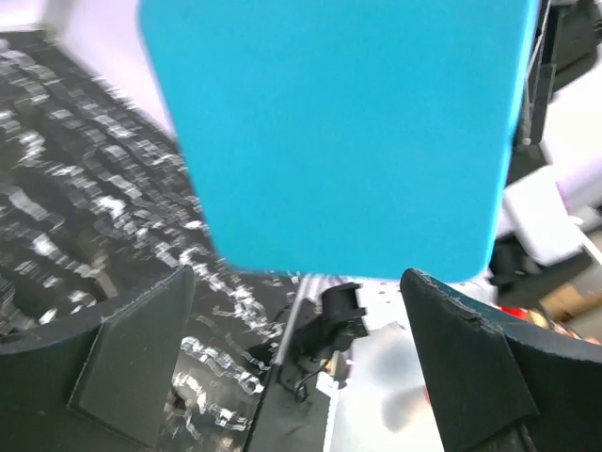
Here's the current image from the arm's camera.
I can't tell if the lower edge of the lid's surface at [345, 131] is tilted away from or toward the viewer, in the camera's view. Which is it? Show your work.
Normal (right, down, forward): x=-0.26, y=0.58, z=-0.78
Result: Away.
